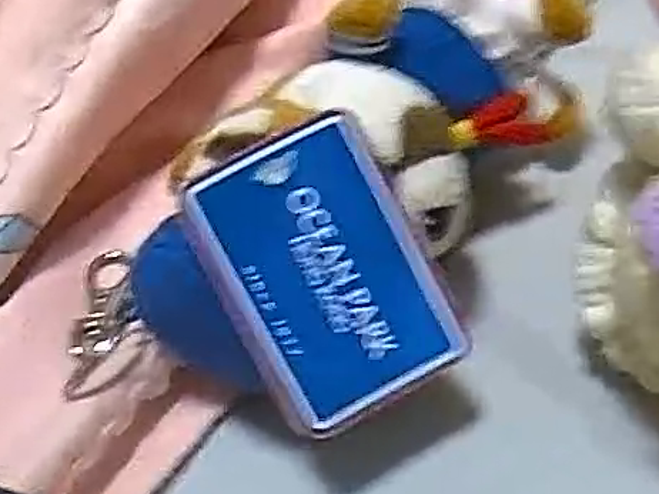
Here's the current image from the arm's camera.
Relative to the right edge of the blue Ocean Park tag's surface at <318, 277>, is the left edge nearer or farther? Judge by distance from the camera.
nearer
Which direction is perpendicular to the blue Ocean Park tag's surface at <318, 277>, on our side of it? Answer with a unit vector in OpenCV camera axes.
(0.21, -0.04, -0.98)
